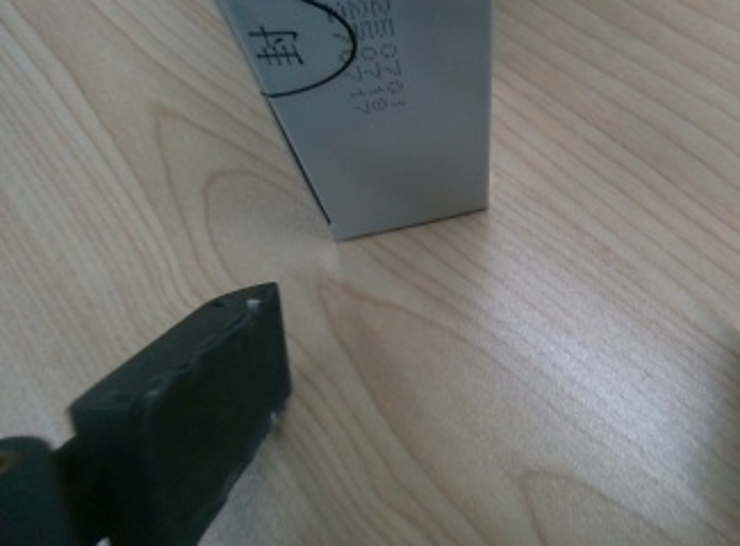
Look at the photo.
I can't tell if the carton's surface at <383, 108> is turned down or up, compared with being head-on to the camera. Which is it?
Down
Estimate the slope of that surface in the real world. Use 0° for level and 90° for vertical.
90 degrees
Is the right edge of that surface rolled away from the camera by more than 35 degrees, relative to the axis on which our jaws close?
No
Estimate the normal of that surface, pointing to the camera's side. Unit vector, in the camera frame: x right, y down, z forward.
[0.14, 0.87, -0.47]
